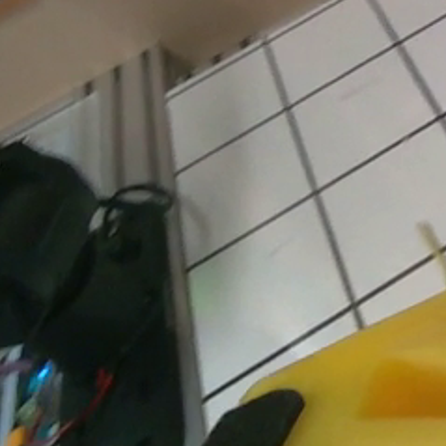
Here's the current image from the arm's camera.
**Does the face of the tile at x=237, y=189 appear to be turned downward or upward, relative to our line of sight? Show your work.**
Normal (right, down, forward): [-0.55, -0.54, -0.63]
Result: Upward.

